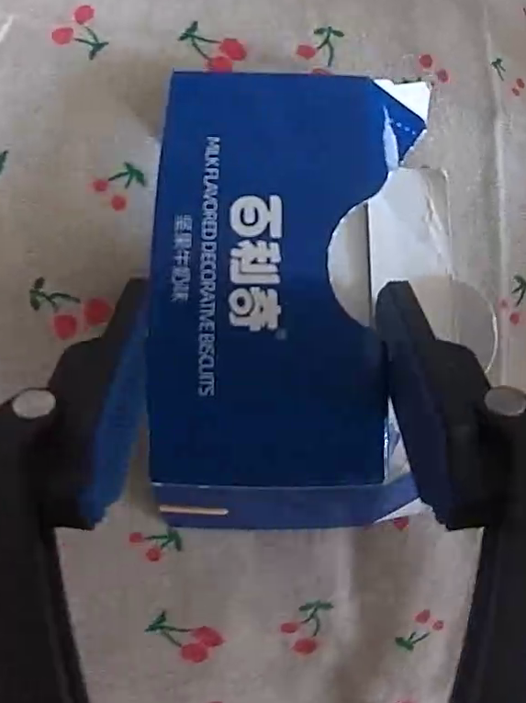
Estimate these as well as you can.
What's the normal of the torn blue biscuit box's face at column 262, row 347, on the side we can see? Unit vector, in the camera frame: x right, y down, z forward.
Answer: x=0.05, y=-0.02, z=-1.00
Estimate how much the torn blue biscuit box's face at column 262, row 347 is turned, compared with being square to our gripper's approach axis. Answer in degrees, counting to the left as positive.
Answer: -3
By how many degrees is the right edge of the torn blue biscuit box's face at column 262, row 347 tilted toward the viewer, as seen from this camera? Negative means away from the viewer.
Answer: -3
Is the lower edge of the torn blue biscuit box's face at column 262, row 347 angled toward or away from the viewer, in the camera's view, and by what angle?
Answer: toward the viewer by 1 degree
